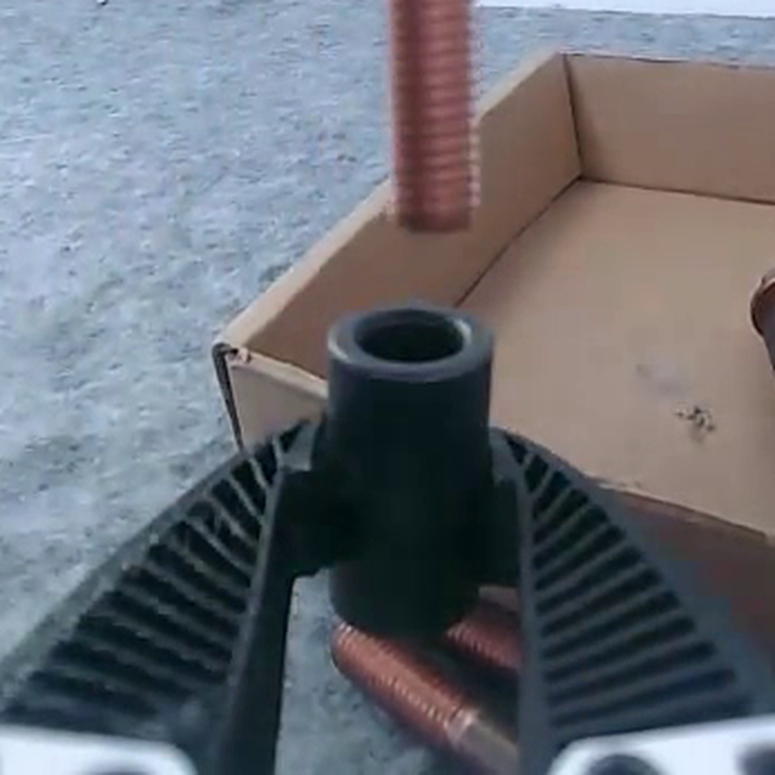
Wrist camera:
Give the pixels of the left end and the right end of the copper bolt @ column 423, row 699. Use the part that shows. column 330, row 637 and column 520, row 763
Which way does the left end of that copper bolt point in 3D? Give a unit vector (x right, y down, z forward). [-0.69, -0.28, 0.67]
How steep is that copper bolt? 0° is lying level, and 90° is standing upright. 5 deg
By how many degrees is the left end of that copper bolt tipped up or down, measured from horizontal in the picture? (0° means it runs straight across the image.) up by 34 deg
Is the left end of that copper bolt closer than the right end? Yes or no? no
